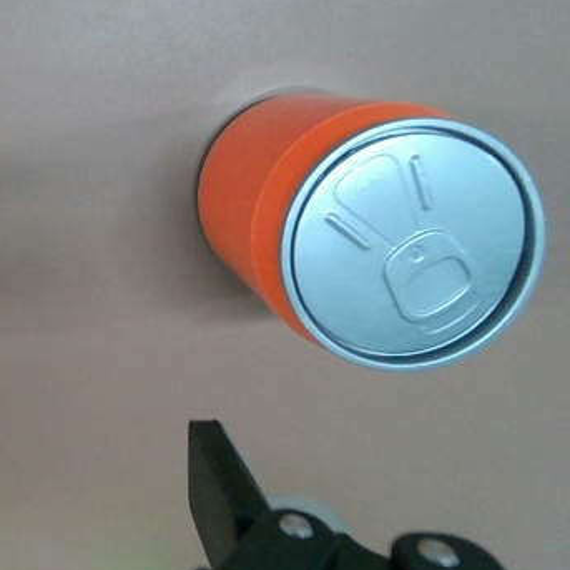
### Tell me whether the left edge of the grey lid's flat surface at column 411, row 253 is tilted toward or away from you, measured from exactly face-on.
toward

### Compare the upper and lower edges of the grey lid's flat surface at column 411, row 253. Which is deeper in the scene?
lower

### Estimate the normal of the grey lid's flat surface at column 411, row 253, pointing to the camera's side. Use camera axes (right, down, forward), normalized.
[0.33, 0.32, -0.89]

